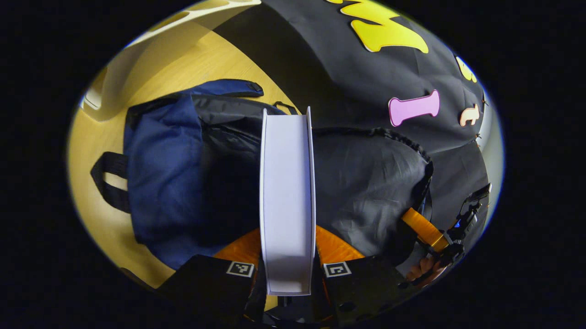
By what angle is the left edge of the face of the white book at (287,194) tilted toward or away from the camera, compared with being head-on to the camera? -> away by 2°
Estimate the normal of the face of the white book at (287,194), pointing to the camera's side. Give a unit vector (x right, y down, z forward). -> x=0.00, y=-0.26, z=-0.97
